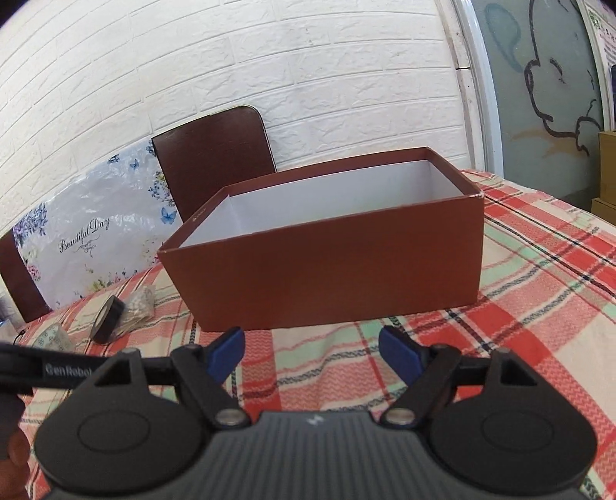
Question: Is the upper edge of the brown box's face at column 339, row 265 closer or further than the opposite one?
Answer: closer

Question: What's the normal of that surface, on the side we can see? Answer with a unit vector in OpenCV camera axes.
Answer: (-0.12, 0.55, -0.82)

